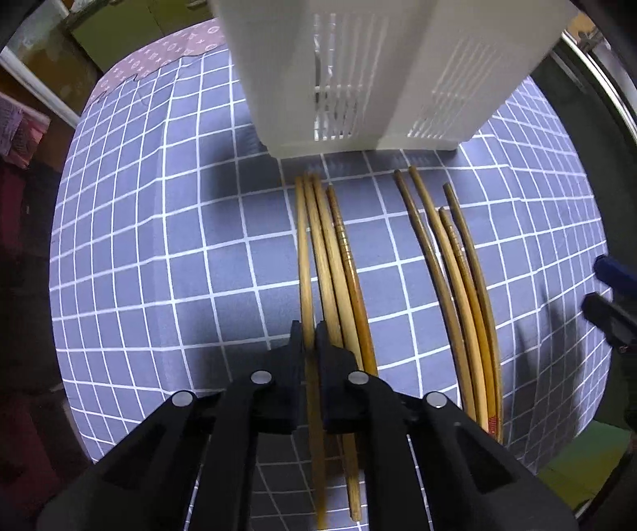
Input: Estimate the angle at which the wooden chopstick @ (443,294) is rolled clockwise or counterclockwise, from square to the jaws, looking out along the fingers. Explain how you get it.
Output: Ends: upper (393,171); lower (470,421)
Axis, lower to upper (right, down, forward): (-0.33, -0.94, 0.12)
Fingers: (-0.05, -0.26, 0.97)
Result: 21 deg counterclockwise
